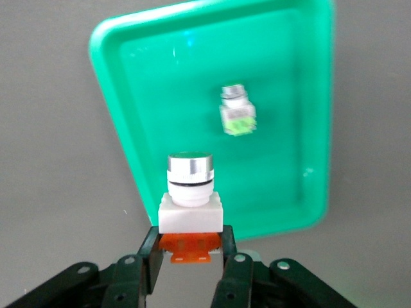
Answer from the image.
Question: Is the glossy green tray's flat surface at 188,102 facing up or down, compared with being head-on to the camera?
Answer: down

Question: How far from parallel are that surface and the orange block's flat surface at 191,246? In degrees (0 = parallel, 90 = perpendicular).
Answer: 26 degrees

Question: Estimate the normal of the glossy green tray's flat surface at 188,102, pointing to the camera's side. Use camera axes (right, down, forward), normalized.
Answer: [0.05, 0.43, -0.90]

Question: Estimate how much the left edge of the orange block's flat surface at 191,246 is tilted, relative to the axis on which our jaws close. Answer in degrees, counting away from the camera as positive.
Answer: -3

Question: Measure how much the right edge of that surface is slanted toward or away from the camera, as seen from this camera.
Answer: 0 degrees

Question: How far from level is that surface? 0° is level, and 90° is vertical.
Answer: 26 degrees

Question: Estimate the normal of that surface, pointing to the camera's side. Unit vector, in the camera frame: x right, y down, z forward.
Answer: [0.05, -0.02, -1.00]

